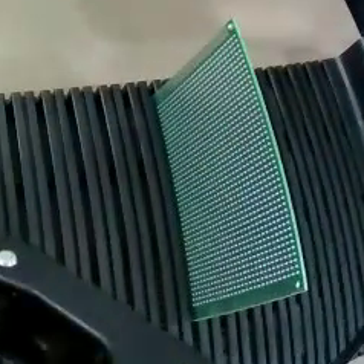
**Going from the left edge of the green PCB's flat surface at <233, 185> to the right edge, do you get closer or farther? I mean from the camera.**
Closer

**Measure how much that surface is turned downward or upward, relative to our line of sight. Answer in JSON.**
{"direction": "down", "degrees": 5}

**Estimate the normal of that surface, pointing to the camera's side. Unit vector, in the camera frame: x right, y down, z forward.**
[-0.80, 0.05, -0.60]

